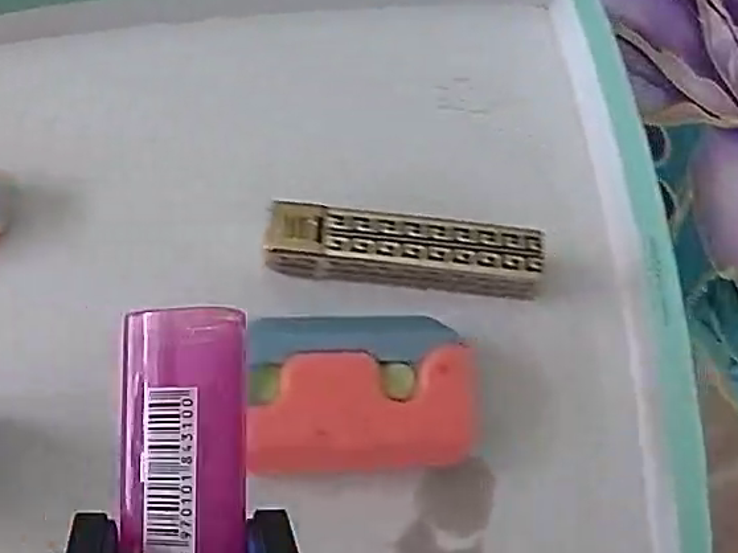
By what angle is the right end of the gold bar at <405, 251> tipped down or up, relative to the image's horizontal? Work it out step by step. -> Ends: right <545, 269>; left <264, 235>
Result: 7 degrees down
